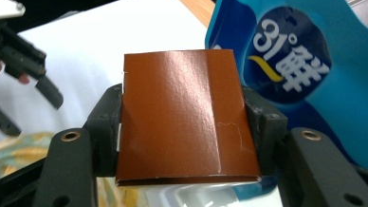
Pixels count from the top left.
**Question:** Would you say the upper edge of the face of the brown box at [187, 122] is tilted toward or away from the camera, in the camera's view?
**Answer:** Away from the camera

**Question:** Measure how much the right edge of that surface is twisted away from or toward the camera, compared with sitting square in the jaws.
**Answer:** 3 degrees toward the camera

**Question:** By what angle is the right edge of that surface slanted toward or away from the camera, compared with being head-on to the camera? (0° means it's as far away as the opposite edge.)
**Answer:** 3 degrees away from the camera

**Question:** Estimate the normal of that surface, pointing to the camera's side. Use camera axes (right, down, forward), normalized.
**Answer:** (0.04, -0.41, -0.91)

